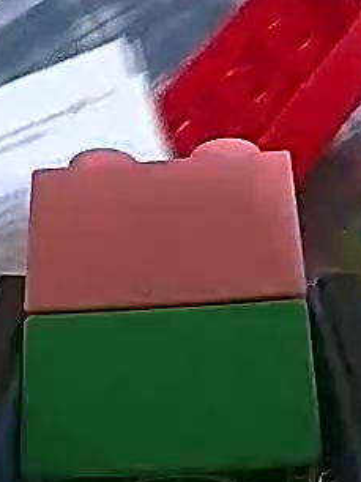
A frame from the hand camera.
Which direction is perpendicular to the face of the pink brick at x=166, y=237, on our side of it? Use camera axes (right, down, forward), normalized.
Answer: x=-0.11, y=-0.51, z=-0.85
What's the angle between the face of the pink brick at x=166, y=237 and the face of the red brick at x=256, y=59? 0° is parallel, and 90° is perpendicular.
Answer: 13°.
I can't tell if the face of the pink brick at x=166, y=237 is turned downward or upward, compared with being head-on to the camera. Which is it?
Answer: Upward.
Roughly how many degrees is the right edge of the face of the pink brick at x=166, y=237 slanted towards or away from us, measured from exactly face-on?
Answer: Towards us by 8°.
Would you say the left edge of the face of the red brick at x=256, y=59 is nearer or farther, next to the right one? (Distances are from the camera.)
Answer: Farther.
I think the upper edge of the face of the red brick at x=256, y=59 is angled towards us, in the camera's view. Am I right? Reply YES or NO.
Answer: NO
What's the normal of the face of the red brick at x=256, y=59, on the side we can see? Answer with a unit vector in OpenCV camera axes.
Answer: x=-0.32, y=-0.52, z=-0.79
